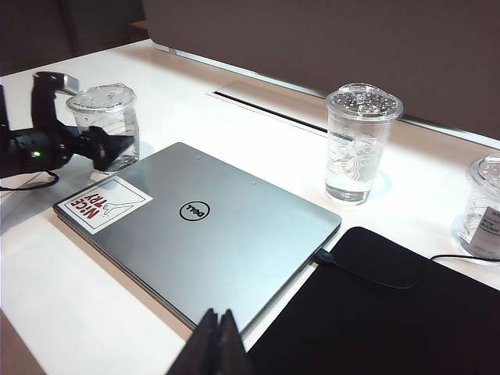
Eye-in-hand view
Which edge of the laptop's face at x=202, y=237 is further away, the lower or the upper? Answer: The upper edge
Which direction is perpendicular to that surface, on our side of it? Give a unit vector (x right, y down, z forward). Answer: [-0.01, -0.79, -0.61]
